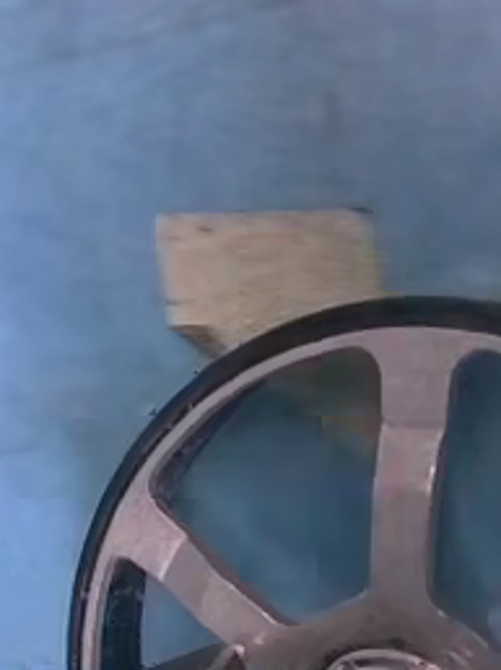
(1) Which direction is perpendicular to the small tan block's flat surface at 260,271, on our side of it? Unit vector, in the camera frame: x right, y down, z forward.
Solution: (-0.30, 0.02, -0.95)
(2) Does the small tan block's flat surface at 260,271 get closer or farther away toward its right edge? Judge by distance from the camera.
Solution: closer
